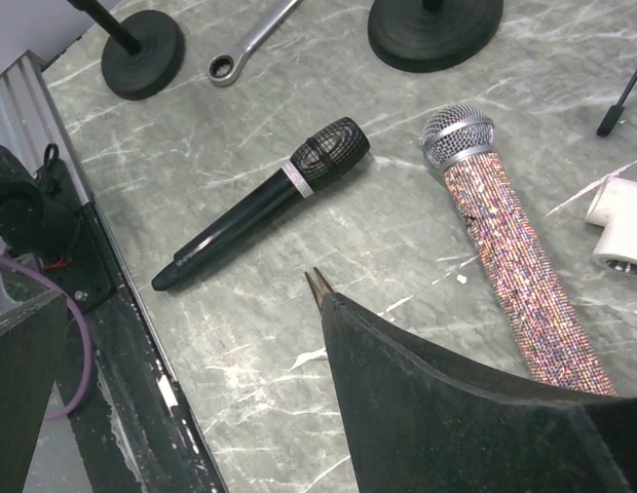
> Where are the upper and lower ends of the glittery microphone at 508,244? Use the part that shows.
444,109 and 580,400
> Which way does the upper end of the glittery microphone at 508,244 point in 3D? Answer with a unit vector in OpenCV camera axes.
x=-0.30, y=-0.93, z=0.24
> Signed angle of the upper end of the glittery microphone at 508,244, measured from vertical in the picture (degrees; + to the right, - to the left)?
-25
